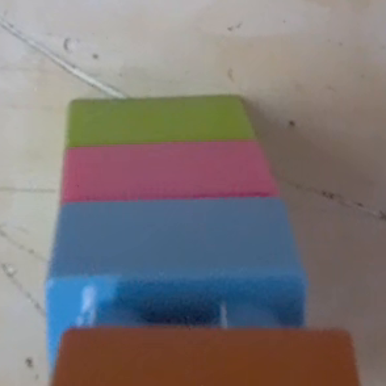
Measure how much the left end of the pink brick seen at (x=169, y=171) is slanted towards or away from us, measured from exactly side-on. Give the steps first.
Ends: left (x=62, y=175); right (x=276, y=167)
Axis, right to left (right, down, forward): [-0.99, 0.04, -0.14]
Result: 7° towards
